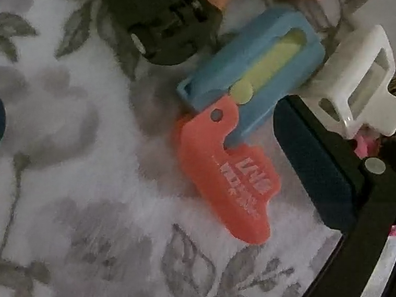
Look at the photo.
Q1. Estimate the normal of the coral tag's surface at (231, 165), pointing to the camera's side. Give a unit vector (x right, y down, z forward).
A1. (0.27, 0.11, -0.96)

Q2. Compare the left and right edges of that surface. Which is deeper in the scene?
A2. right

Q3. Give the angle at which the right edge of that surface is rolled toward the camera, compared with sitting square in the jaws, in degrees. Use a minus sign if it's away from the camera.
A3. -4

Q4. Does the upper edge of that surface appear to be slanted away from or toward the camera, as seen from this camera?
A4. toward

